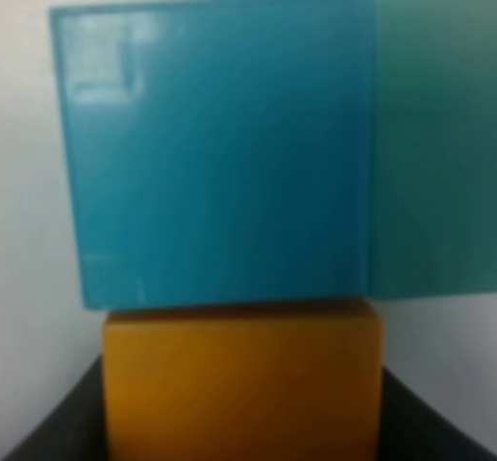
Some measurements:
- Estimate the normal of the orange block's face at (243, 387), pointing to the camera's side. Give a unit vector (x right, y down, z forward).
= (0.08, 0.21, -0.98)
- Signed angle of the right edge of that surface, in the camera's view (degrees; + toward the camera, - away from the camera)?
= -4
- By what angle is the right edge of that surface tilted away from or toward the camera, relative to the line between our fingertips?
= 1 degree toward the camera
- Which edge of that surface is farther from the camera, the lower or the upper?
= The lower edge
